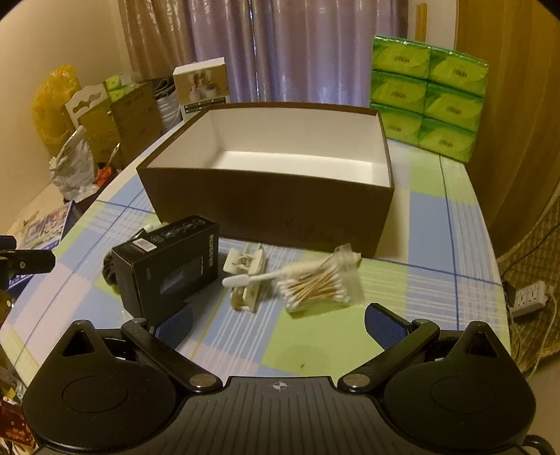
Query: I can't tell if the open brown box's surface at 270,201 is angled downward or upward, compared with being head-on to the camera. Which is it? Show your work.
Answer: Normal (right, down, forward): (-0.25, 0.71, -0.66)
Result: Down.
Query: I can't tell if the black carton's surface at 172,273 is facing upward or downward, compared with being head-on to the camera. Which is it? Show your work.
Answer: Normal (right, down, forward): (0.87, 0.28, -0.40)
Result: Down.
